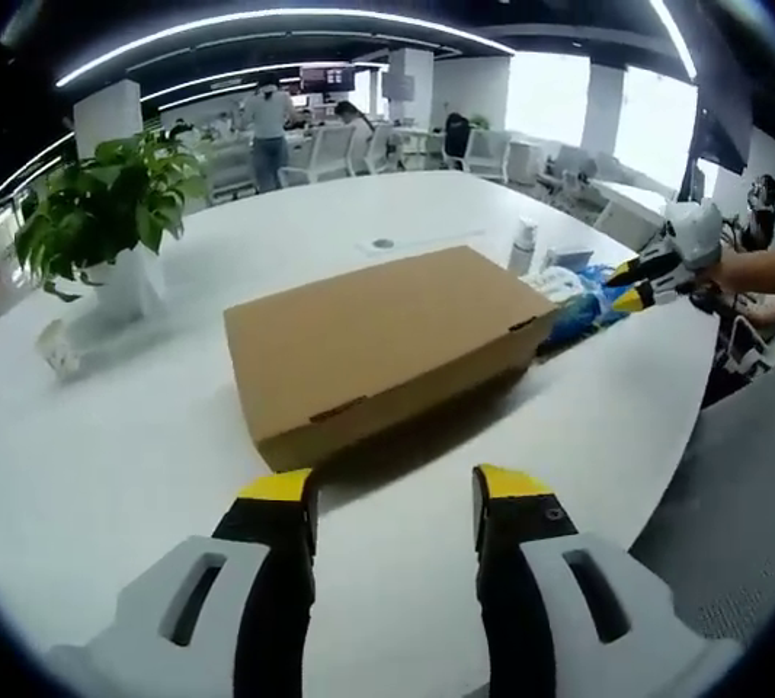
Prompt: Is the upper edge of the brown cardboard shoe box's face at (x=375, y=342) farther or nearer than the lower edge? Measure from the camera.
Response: farther

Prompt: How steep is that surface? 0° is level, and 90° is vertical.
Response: 1 degree

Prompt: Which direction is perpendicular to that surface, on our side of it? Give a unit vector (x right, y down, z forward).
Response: x=0.01, y=-0.71, z=-0.71

